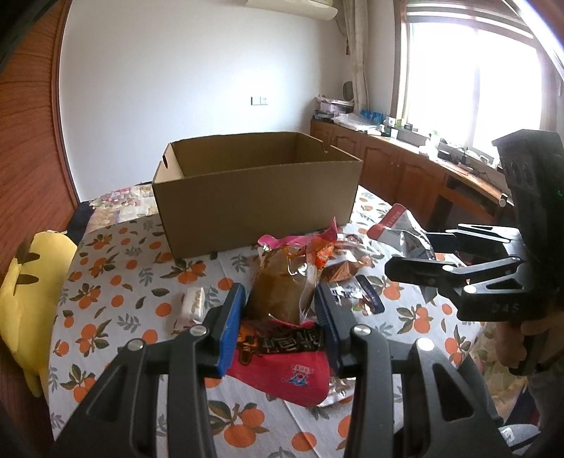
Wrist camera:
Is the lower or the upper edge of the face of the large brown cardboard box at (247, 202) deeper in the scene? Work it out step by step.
Normal (right, down, forward): x=0.39, y=0.59, z=-0.71
Result: lower
